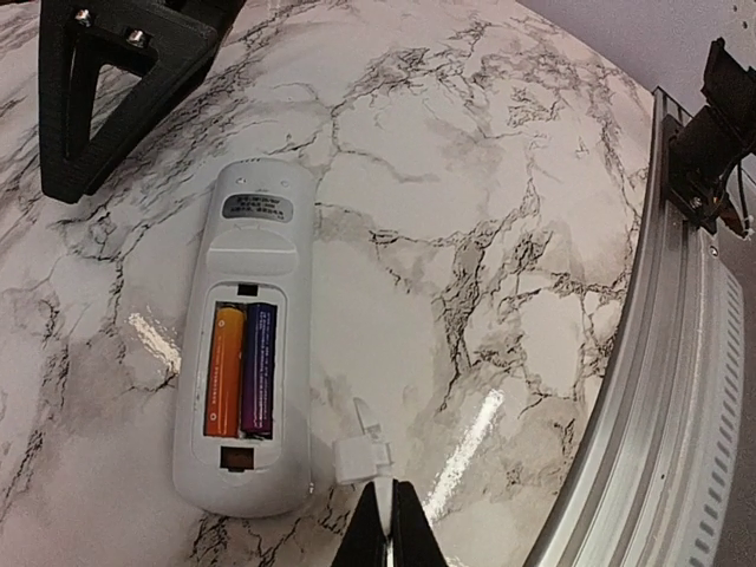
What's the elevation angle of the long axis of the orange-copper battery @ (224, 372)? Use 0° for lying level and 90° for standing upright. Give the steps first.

Ends: upper (233, 307); lower (217, 437)
Axis, lower to upper (right, down, forward): x=0.00, y=-0.88, z=0.47
Up: x=0.23, y=-0.47, z=-0.85
Result: 1 degree

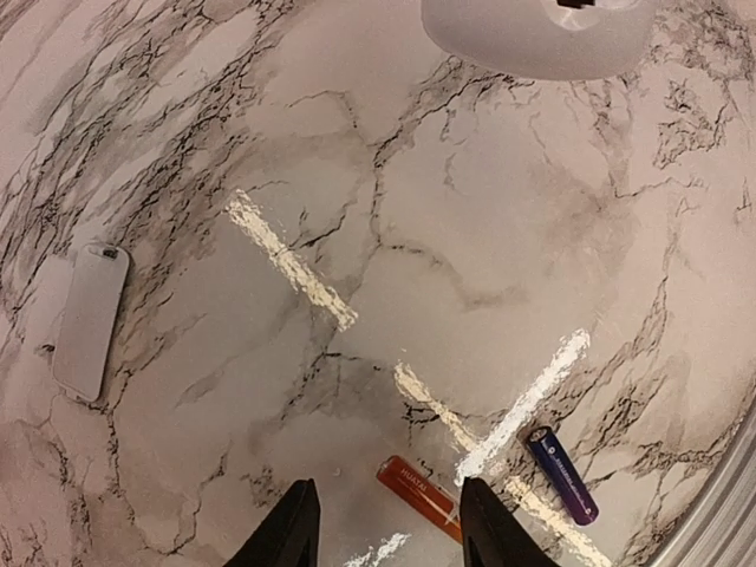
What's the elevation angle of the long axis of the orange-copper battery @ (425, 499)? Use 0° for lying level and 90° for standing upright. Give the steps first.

Ends: right (468, 535); left (384, 462)
Axis, left to right (right, down, forward): x=0.71, y=0.70, z=-0.10
Up: x=0.02, y=-0.15, z=-0.99
Result: 0 degrees

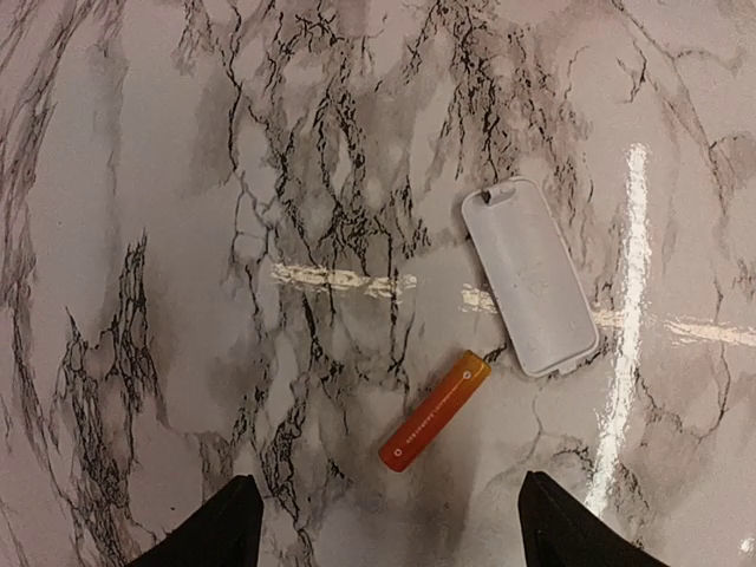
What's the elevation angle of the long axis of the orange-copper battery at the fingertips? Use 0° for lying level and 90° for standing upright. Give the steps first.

Ends: lower (386, 464); upper (481, 359)
Axis, upper to lower (right, down, forward): x=-0.65, y=0.76, z=0.00
Up: x=-0.14, y=-0.07, z=-0.99
Result: 2 degrees

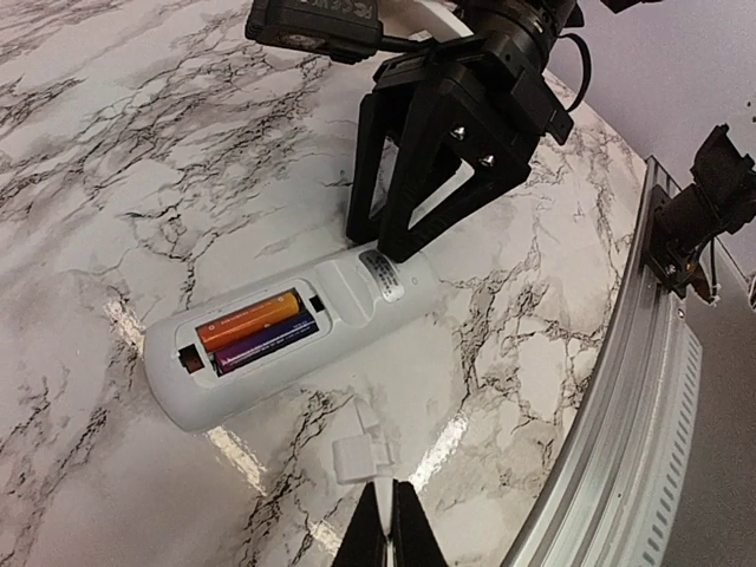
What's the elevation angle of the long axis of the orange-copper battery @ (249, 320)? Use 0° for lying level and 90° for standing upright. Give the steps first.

Ends: left (201, 341); right (297, 299)
Axis, right to left (right, down, forward): x=-0.80, y=0.35, z=-0.49
Up: x=0.35, y=-0.47, z=-0.81
Result: 3 degrees

